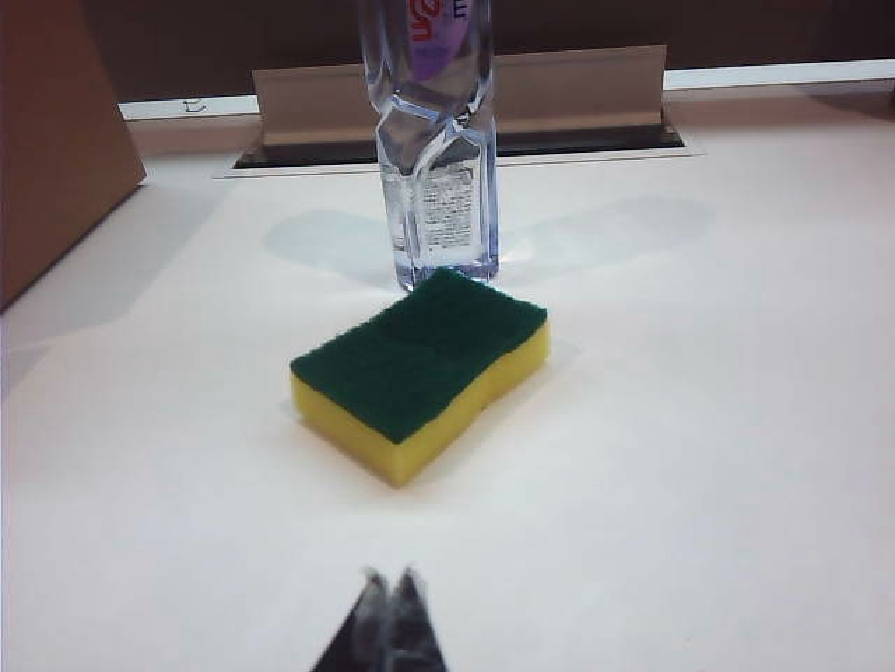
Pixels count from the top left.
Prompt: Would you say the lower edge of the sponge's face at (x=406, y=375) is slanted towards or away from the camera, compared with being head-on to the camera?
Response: Towards.

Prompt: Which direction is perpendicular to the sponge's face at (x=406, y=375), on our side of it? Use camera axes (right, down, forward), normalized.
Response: [-0.04, -0.77, -0.64]

